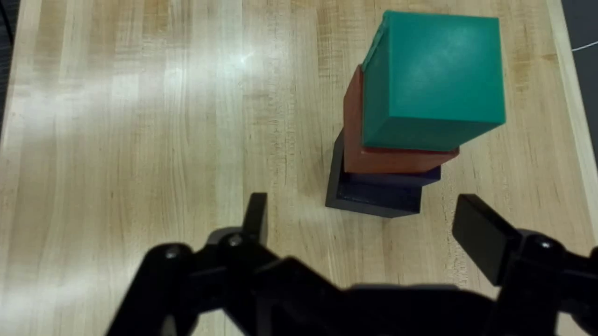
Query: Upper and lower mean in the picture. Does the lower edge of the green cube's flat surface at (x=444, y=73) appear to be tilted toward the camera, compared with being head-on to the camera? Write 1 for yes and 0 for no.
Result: 1
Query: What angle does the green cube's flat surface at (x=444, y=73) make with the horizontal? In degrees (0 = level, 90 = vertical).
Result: 3 deg
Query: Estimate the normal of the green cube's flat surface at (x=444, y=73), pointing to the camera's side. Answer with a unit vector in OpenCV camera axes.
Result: [0.03, -0.15, -0.99]
